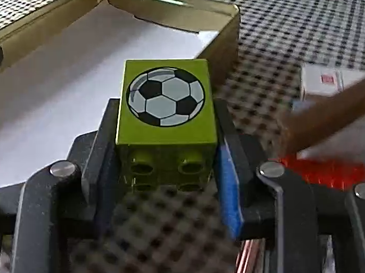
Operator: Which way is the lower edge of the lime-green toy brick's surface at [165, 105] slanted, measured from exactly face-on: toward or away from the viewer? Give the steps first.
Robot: Normal (right, down, forward): (0.03, -0.51, -0.86)
Result: Toward
